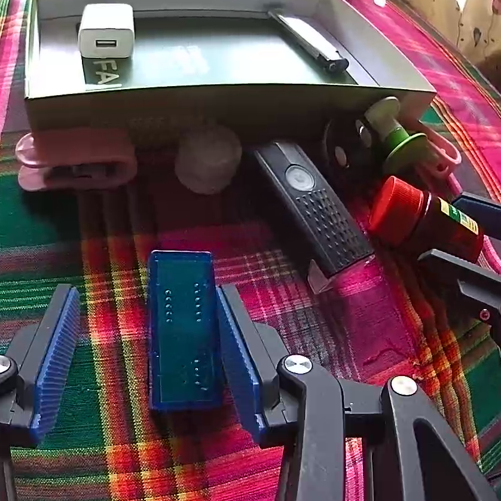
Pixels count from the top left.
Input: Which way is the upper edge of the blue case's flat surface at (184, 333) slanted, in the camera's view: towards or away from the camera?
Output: away
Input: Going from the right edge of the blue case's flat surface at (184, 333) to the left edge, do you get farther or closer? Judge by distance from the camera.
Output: closer
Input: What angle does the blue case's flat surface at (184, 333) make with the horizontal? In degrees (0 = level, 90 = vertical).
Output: 7 degrees
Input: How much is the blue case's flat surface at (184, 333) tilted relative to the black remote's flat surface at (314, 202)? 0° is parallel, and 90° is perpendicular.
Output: 7 degrees
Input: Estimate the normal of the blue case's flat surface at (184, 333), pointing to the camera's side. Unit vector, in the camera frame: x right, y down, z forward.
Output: [0.33, -0.36, -0.87]
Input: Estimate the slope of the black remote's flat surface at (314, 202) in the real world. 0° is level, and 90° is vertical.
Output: 0 degrees
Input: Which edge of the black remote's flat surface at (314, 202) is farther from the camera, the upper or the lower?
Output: upper
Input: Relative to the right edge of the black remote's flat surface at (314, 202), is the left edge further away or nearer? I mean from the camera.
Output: nearer
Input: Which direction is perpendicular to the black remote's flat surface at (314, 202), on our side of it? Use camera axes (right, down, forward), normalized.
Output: [0.29, -0.47, -0.83]
